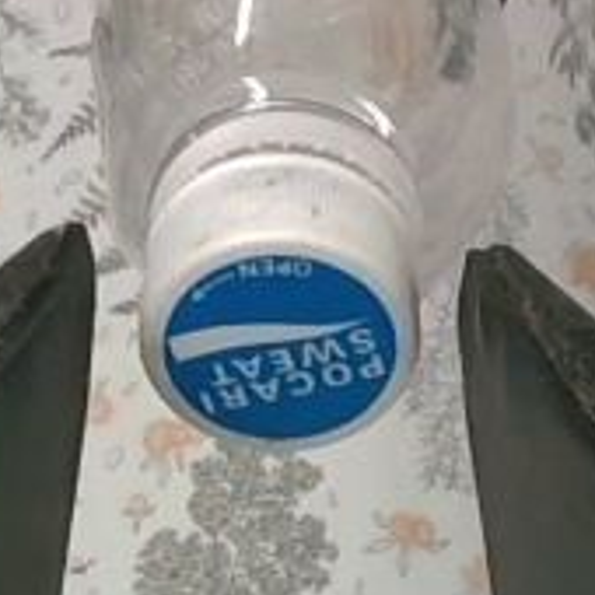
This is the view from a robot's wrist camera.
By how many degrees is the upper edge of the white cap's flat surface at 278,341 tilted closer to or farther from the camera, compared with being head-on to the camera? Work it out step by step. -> Normal (right, down, forward): x=0.03, y=0.57, z=-0.82
Result: closer by 36°
